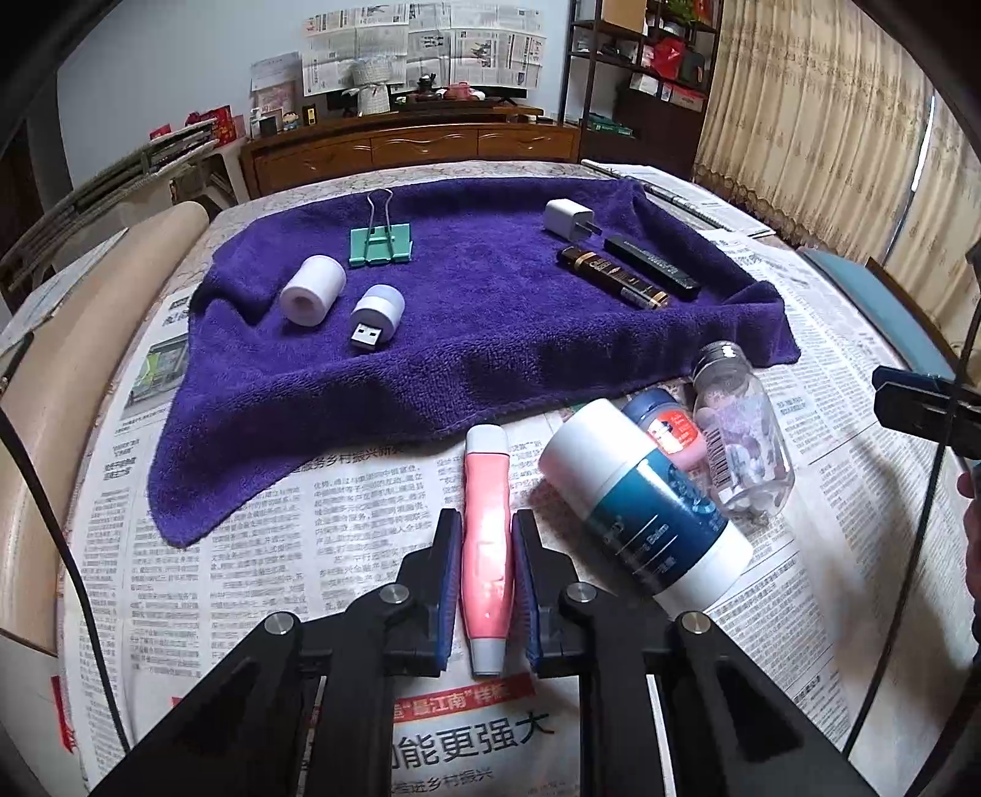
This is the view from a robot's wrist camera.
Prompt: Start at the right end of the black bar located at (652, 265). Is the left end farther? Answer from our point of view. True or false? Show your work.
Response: Ends: left (605, 238); right (697, 294)
Axis, right to left (right, down, forward): [-0.62, -0.61, 0.49]
Result: True.

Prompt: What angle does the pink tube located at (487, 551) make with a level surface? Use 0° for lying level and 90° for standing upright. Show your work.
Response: Ends: upper (488, 424); lower (485, 677)
Axis, lower to upper (right, down, forward): [0.00, -0.78, 0.62]
Up: [0.04, -0.66, -0.75]
Result: 3°.

